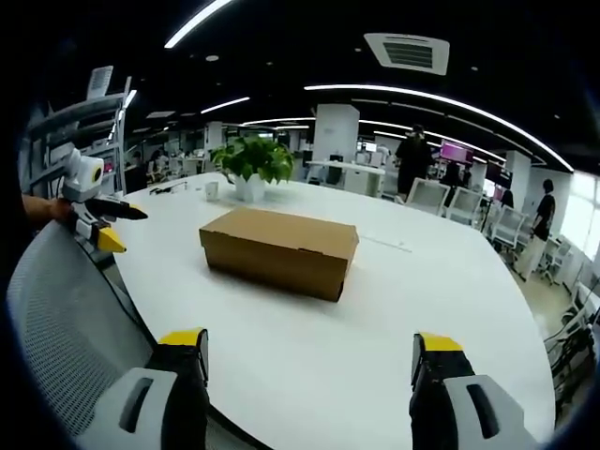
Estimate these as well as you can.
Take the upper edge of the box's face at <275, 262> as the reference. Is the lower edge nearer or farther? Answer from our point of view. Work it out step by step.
Normal (right, down, forward): [-0.32, 0.37, -0.87]
Result: Farther
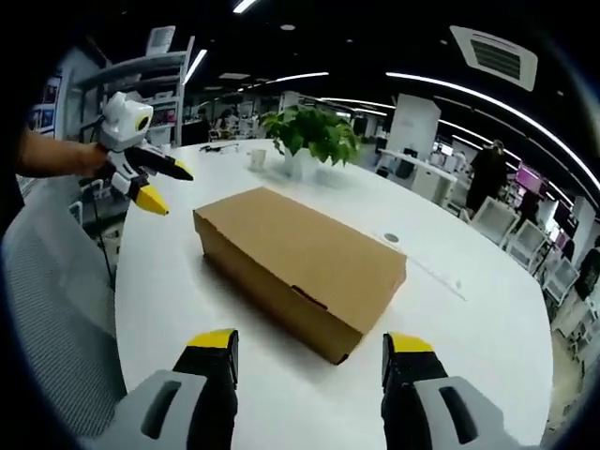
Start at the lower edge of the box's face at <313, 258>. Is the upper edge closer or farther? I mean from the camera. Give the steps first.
Normal (right, down, forward): [0.12, -0.86, -0.50]
Result: Farther
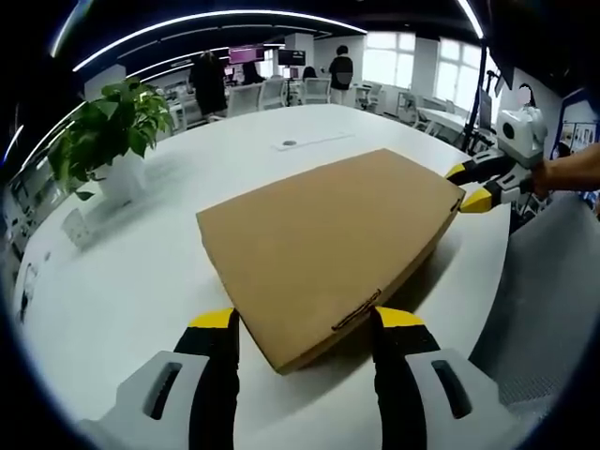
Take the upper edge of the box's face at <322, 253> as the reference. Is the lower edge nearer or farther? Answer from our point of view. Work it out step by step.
Normal (right, down, forward): [-0.02, -0.73, -0.68]
Result: Nearer
